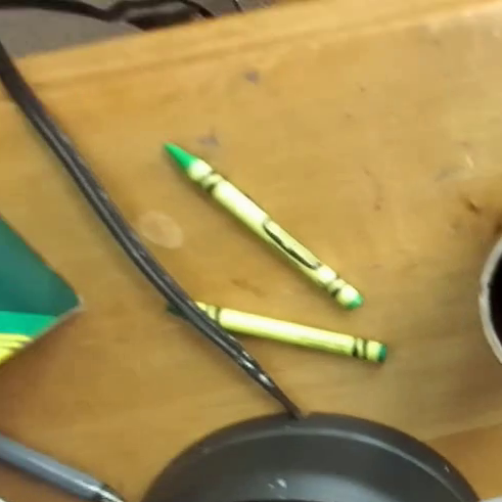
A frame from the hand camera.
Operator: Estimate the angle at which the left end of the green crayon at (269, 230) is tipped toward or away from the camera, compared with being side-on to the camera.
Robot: Away by 3°
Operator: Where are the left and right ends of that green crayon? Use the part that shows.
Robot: (166, 143) and (358, 306)
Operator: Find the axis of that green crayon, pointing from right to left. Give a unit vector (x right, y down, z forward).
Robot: (-0.73, -0.68, 0.04)
